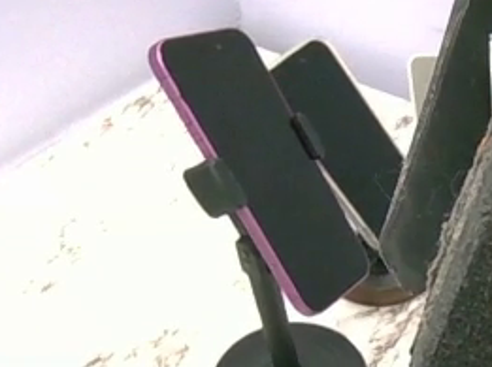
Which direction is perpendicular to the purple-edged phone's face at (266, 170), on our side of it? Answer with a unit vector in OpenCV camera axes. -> (0.68, -0.34, -0.65)
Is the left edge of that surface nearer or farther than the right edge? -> nearer
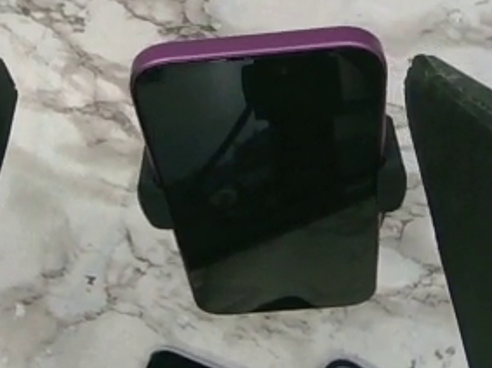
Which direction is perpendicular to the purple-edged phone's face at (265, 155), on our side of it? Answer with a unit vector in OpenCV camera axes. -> (0.04, 0.80, -0.60)
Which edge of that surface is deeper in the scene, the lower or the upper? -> lower
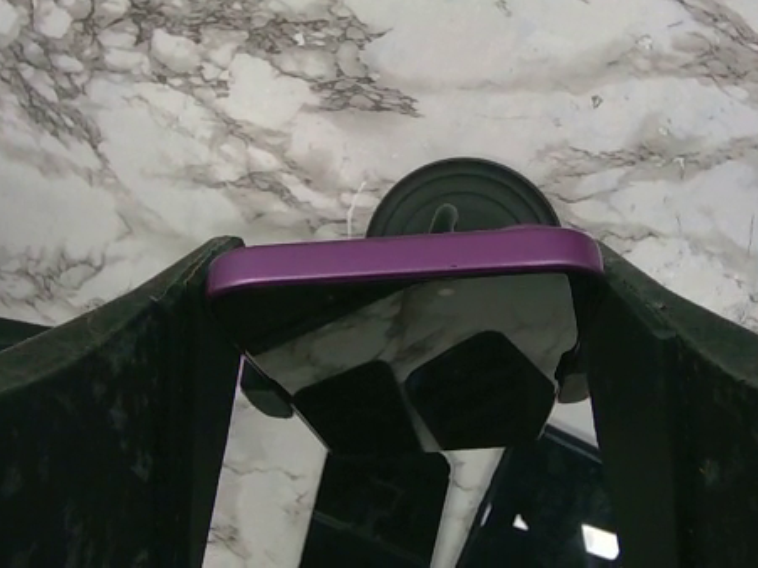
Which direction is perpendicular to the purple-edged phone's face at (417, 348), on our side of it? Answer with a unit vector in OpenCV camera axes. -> (0.01, 0.87, -0.49)
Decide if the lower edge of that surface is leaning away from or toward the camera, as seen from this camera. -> away
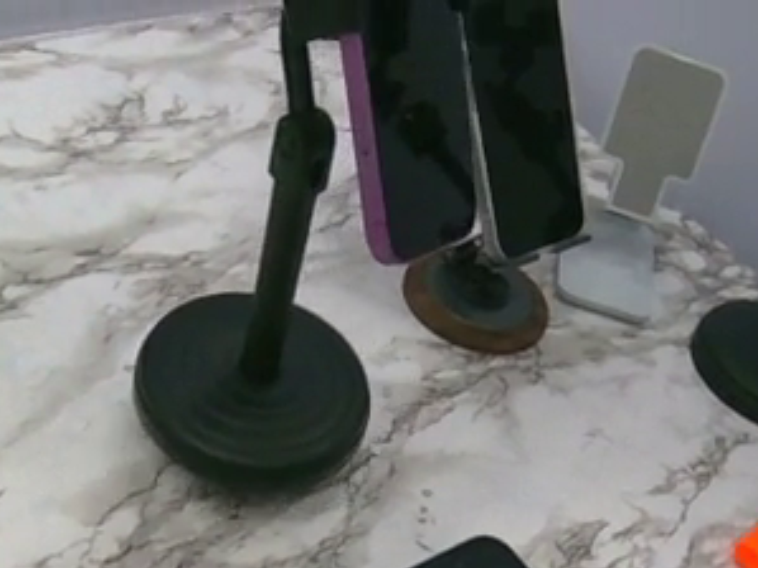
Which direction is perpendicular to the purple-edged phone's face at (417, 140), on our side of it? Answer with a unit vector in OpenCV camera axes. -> (0.53, 0.04, -0.85)
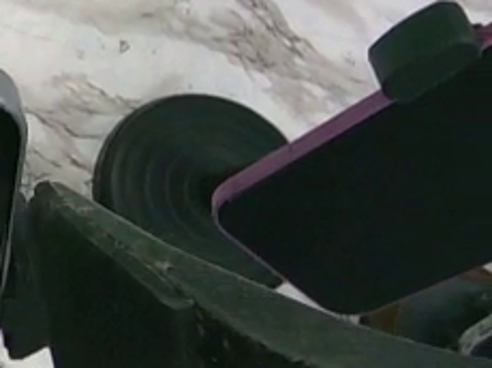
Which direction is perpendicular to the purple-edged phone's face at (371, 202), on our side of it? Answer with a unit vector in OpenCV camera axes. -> (0.12, 0.65, -0.75)
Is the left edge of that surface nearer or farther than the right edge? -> nearer
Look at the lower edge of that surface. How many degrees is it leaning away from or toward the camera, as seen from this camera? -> 43 deg away
